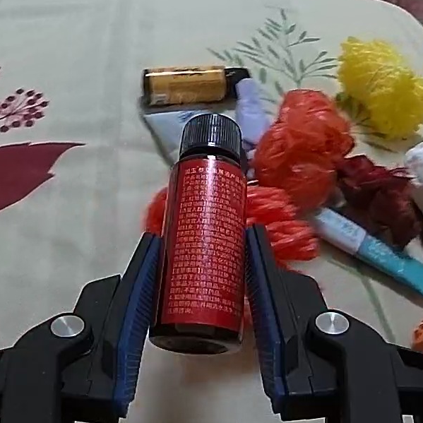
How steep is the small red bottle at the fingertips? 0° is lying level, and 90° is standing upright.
6 degrees
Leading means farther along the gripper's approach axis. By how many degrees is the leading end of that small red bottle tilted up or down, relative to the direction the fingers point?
Up by 34 degrees
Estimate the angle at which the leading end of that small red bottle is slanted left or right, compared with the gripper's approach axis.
Right by 5 degrees
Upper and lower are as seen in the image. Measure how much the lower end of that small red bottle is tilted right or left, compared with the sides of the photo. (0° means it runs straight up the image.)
Left by 4 degrees
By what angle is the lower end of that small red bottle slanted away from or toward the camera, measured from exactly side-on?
Toward the camera by 31 degrees
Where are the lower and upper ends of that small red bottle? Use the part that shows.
(196, 354) and (214, 113)
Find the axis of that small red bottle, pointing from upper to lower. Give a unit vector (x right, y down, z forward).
(-0.06, 0.85, -0.52)
